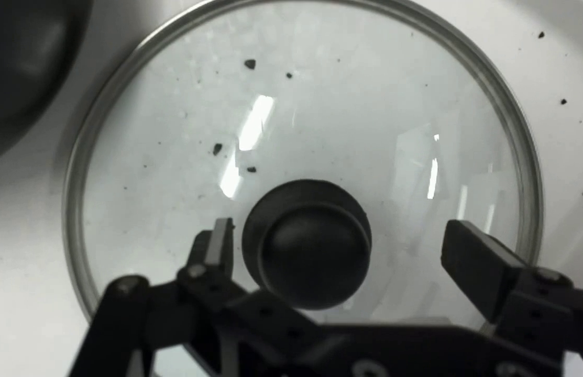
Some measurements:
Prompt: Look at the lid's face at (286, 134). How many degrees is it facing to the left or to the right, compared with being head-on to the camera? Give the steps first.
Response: Normal (right, down, forward): [0.06, 0.13, -0.99]
Result: 2° to the right

